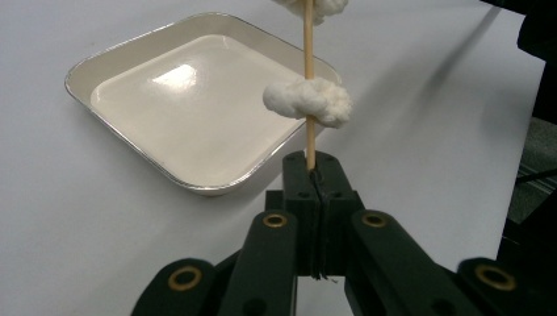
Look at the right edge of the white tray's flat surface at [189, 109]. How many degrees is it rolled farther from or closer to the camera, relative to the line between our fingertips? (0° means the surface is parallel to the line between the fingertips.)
farther by 7°

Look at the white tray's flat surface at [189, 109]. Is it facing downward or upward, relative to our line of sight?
up

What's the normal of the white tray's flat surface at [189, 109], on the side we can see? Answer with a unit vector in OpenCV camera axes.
x=0.11, y=-0.61, z=-0.78

